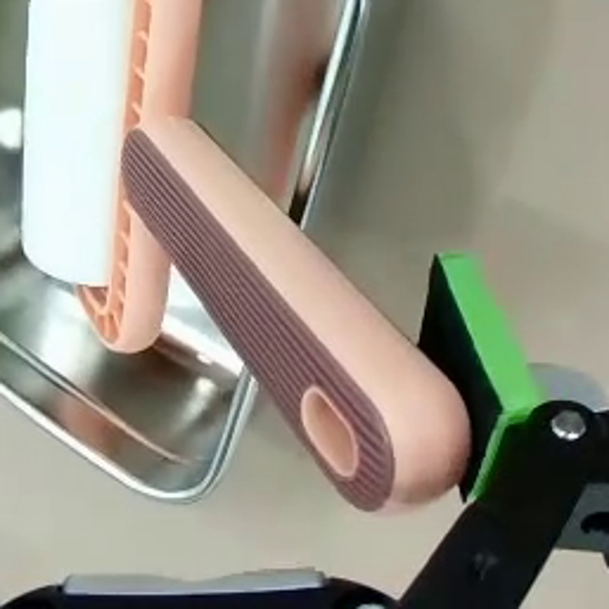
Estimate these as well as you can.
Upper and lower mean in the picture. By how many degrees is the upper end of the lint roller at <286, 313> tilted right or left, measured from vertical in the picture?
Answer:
left by 38 deg
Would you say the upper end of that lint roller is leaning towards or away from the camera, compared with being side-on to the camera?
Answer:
away
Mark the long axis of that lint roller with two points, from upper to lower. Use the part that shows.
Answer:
<140, 123> and <437, 500>
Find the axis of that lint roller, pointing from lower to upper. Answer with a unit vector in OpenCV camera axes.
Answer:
(-0.48, -0.59, 0.65)
